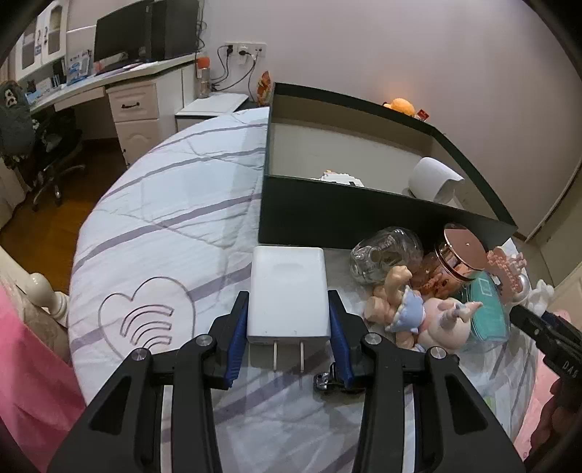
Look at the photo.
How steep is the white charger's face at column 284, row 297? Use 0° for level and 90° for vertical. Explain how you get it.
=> Normal (right, down, forward): x=0.05, y=-0.64, z=-0.76
Up: x=0.18, y=-0.62, z=-0.76
Result: 7°
